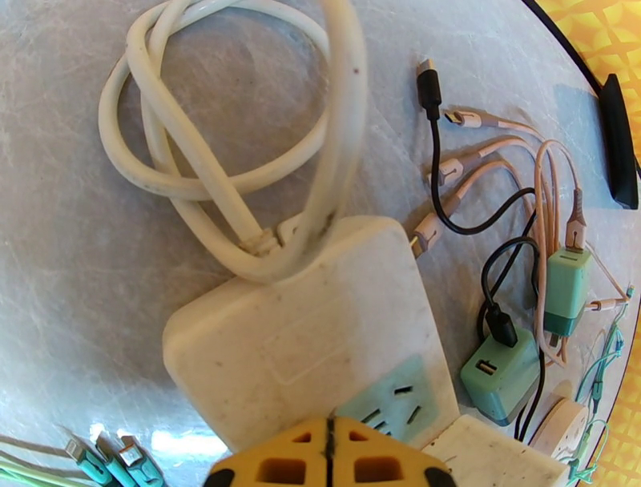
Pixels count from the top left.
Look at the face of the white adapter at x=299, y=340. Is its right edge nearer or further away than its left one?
further away
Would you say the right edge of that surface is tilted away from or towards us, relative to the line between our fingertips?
away from us
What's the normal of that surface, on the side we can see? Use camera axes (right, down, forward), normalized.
(0.40, 0.05, -0.92)
